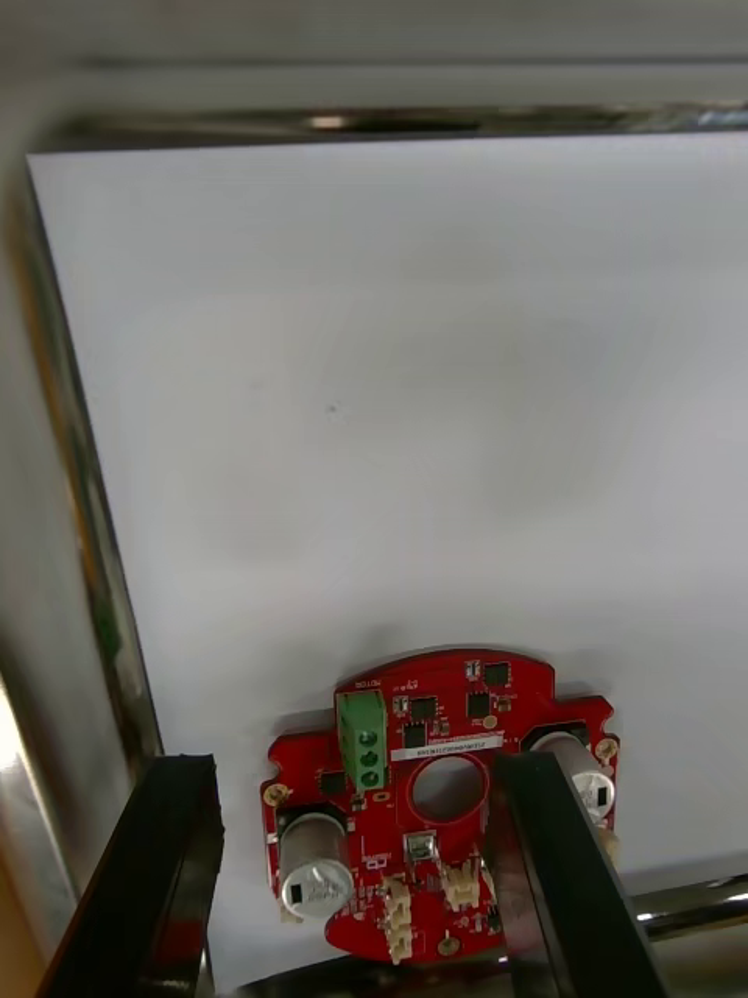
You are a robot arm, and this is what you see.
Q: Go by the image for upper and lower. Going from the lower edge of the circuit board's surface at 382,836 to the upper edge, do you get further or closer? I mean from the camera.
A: Closer.
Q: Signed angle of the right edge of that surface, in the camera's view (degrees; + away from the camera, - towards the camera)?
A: 13
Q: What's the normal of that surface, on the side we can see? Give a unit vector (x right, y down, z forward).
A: (0.17, 0.22, -0.96)
